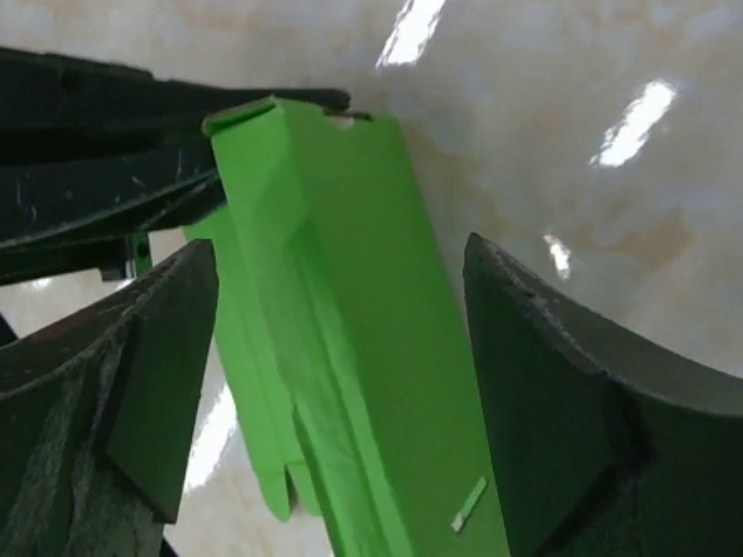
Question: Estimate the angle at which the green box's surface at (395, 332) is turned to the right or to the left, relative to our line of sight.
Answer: 60° to the right

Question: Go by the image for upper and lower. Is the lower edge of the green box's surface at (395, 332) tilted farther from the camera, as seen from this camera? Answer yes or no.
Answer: no

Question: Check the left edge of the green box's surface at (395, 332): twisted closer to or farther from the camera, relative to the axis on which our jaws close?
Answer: closer to the camera

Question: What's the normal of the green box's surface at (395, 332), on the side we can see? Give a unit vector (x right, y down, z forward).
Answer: [0.83, -0.24, -0.51]

